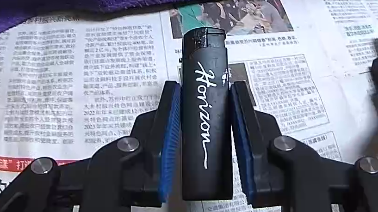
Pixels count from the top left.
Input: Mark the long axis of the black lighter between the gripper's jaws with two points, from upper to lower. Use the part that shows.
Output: (204, 27) and (207, 200)
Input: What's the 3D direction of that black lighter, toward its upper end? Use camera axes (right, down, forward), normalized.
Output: [0.01, -0.97, 0.22]
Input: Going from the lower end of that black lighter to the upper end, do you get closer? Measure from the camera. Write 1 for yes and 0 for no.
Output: 0
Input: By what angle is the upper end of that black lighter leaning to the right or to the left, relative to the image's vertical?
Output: Left by 1 degree
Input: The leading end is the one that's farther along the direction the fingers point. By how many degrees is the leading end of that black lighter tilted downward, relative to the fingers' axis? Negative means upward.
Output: -44
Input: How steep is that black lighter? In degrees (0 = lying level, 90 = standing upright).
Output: 7 degrees
